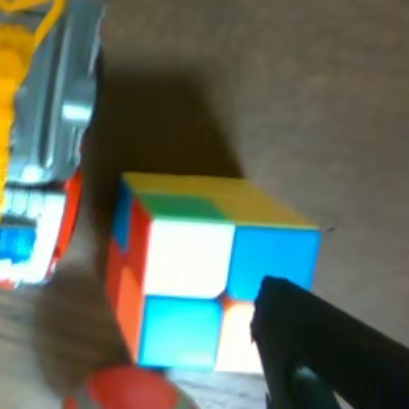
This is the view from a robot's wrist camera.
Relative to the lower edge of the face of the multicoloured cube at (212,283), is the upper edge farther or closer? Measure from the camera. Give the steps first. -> Normal (right, down, forward): (0.35, 0.32, -0.88)
Result: closer
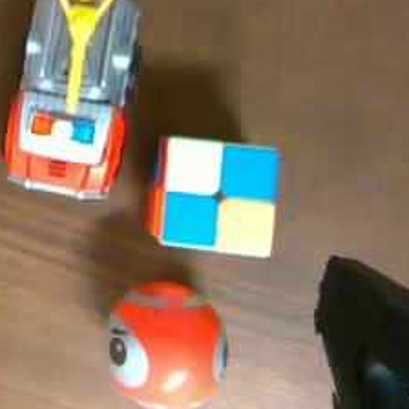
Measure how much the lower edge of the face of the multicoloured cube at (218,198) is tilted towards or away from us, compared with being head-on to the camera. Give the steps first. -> Normal (right, down, forward): (0.23, 0.11, -0.97)
Result: 6° away
